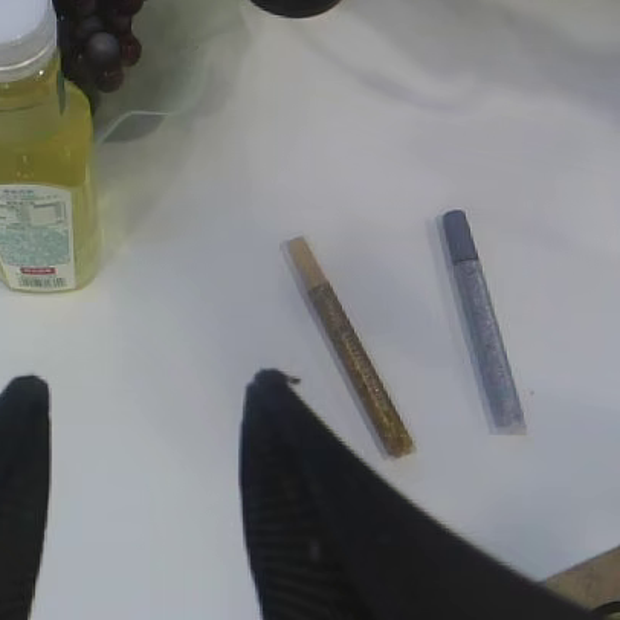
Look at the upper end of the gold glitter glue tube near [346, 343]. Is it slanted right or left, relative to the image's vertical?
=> Left.
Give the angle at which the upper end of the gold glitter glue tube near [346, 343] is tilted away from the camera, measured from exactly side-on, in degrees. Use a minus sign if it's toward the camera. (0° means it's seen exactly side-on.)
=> 12
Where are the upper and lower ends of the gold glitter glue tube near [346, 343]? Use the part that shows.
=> [294, 239] and [403, 455]
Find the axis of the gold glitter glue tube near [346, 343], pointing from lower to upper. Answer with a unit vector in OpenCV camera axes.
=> [-0.41, -0.87, 0.26]
